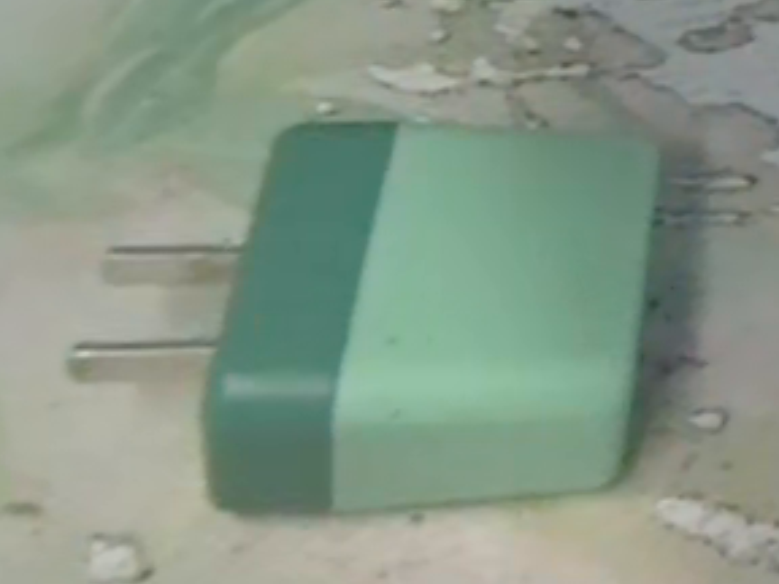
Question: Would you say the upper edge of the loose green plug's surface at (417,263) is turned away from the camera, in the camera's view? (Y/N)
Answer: Y

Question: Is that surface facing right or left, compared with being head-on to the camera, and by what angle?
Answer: Left by 3 degrees.

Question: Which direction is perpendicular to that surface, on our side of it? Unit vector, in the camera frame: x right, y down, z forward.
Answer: [-0.06, -0.55, -0.84]

